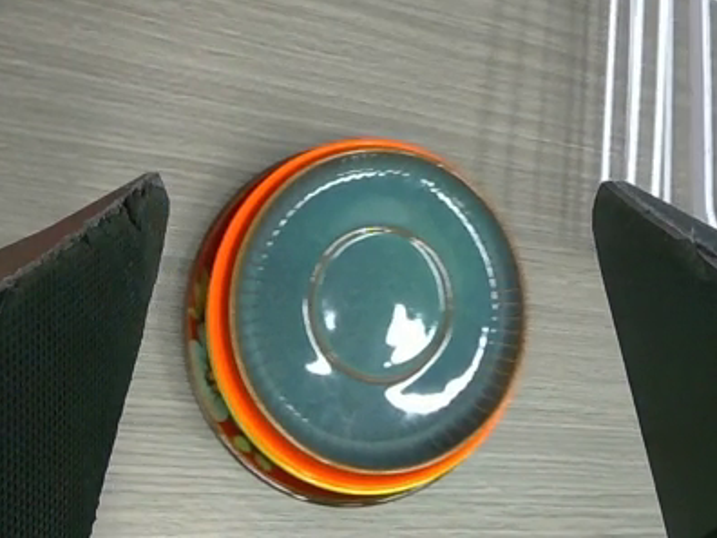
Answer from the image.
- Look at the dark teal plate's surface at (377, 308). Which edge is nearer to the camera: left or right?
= left
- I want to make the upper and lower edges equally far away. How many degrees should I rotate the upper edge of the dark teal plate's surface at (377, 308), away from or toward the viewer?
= turn it toward the viewer by 1°
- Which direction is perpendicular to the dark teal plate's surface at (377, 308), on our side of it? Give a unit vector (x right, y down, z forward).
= x=0.33, y=-0.06, z=-0.94
